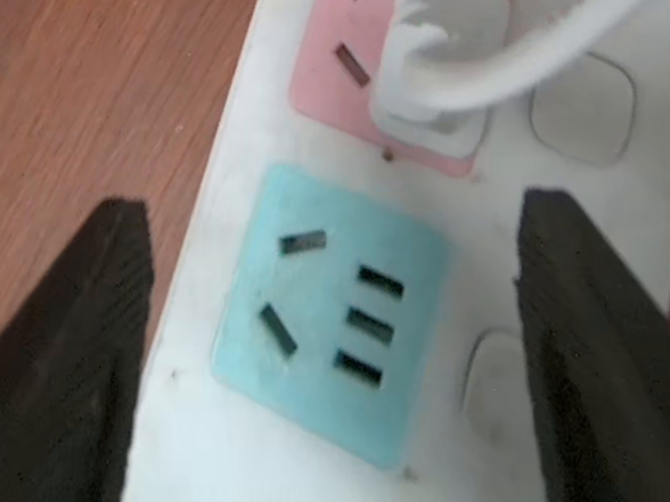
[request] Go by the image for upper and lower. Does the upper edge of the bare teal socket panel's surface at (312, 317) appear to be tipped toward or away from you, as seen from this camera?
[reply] Toward me.
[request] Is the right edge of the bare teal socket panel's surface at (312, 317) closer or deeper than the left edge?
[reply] Closer.
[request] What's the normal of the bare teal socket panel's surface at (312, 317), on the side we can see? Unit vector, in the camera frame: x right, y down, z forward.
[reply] [-0.29, 0.20, -0.94]
